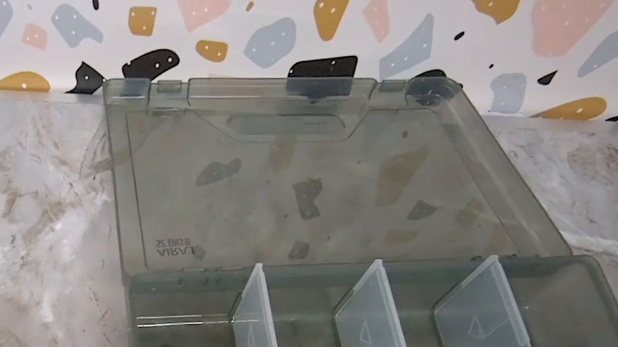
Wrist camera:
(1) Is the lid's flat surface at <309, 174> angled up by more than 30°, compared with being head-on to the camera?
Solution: Yes.
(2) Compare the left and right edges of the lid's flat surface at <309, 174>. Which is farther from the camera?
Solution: Right.
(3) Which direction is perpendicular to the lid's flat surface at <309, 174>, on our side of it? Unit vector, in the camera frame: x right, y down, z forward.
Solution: [0.33, -0.70, -0.64]
